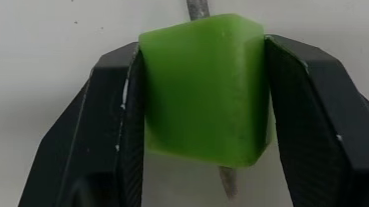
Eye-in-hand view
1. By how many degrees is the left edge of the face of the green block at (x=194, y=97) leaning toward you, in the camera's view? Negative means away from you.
-36
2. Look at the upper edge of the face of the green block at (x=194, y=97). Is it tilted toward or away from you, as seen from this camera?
Toward
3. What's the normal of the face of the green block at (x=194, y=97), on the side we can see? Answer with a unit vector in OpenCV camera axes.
(-0.60, 0.14, -0.79)
